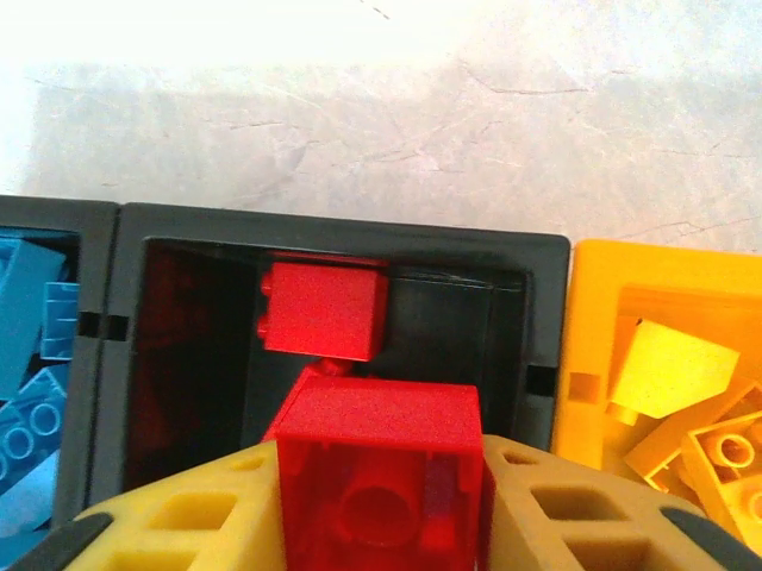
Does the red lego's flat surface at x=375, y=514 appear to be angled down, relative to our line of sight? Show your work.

Normal (right, down, forward): (-0.09, 0.20, -0.98)
Result: Yep.

